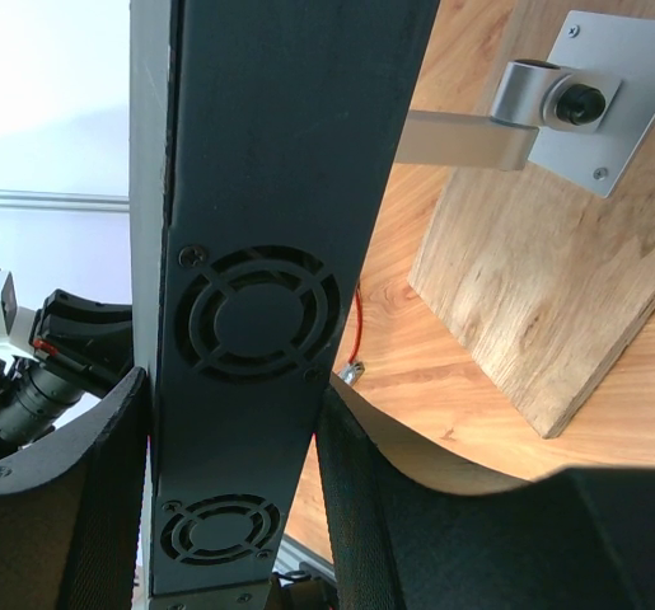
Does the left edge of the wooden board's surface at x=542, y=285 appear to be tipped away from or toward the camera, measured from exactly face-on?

Away from the camera

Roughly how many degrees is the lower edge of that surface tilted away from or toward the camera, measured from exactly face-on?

0°

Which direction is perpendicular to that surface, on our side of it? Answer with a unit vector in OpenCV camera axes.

x=-0.91, y=0.02, z=-0.42

